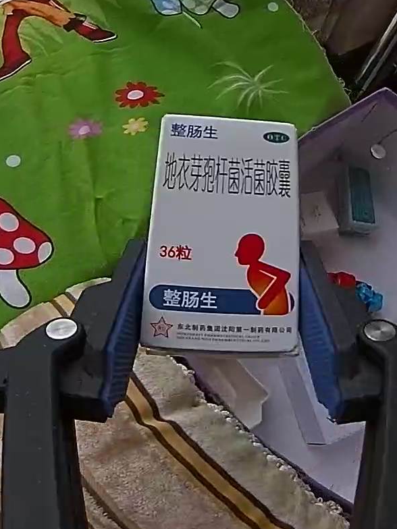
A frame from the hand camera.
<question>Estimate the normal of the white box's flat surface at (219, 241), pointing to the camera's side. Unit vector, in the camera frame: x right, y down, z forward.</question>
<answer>[0.00, -0.12, -0.99]</answer>
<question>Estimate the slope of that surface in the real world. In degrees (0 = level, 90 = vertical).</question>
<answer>18 degrees</answer>
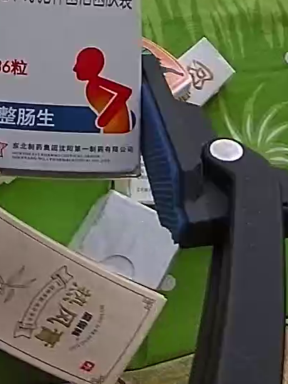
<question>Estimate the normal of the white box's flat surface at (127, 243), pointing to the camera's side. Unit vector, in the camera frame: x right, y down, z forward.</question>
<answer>[0.31, -0.16, -0.94]</answer>
